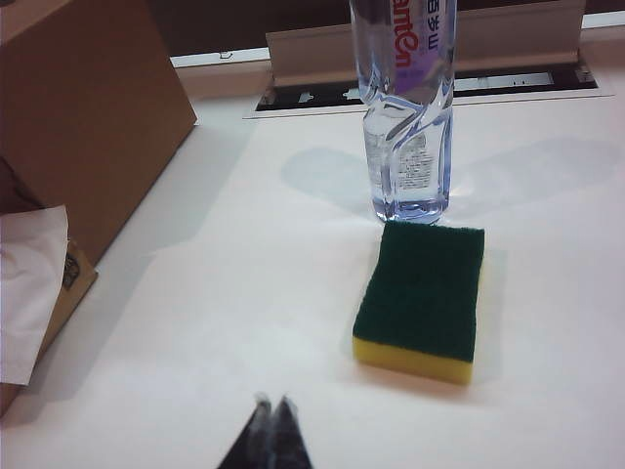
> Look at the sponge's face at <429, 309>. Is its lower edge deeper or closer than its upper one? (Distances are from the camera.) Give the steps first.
Normal (right, down, forward): x=-0.16, y=-0.69, z=-0.71
Result: closer
